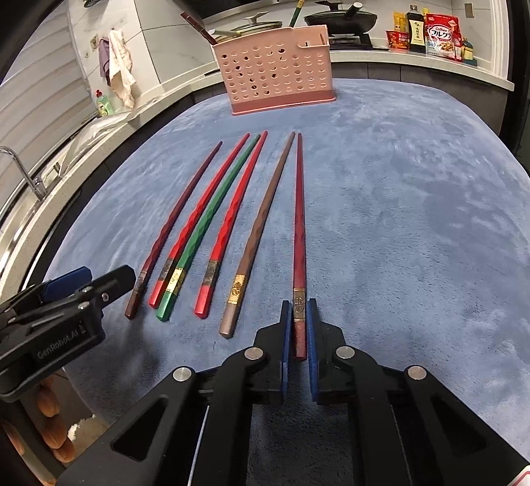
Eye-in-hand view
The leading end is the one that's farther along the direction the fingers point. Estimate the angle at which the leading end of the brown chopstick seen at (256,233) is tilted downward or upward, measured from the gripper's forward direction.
39° up

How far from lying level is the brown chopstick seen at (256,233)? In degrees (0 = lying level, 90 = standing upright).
1°

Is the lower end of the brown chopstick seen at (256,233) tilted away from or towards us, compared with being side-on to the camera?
towards

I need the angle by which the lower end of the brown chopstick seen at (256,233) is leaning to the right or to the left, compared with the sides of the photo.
19° left

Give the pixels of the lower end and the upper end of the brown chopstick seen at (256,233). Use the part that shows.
(224,338) and (294,132)

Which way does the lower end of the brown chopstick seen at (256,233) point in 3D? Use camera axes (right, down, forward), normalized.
x=-0.23, y=0.78, z=-0.59

